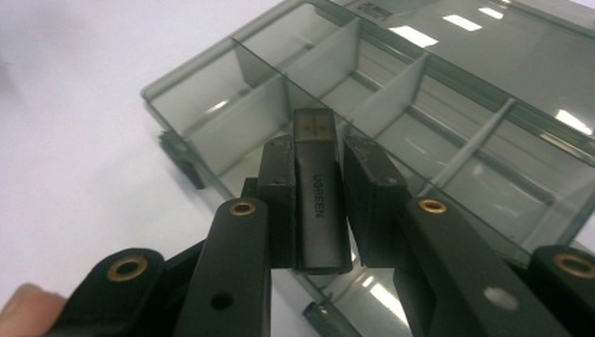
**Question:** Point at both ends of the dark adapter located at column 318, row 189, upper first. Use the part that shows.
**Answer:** column 314, row 108 and column 323, row 273

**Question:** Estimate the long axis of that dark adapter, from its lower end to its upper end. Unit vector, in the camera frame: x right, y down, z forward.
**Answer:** (0.00, -0.79, 0.61)

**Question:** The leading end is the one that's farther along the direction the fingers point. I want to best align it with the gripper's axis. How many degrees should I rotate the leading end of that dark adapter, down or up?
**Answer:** Turn it 34 deg down

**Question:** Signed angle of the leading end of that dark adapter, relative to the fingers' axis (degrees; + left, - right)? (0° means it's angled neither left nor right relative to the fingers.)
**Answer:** 0

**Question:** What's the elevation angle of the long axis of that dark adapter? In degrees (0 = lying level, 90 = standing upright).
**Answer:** 8 deg

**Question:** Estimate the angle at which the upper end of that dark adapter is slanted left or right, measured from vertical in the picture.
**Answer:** 3 deg left

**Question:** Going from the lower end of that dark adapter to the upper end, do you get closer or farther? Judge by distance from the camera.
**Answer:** Farther

